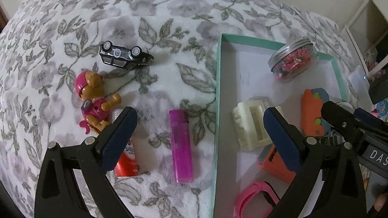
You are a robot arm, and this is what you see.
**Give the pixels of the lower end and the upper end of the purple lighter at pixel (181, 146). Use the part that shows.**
(185, 182) and (177, 109)

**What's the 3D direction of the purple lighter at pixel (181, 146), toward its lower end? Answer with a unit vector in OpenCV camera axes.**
(0.10, 0.96, -0.24)

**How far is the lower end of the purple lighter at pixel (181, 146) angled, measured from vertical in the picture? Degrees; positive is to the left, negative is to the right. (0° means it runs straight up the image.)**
-6

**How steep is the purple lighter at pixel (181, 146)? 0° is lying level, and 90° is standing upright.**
0°.

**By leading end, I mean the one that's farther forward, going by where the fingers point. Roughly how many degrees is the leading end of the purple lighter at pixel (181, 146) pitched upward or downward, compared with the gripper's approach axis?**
44° up.

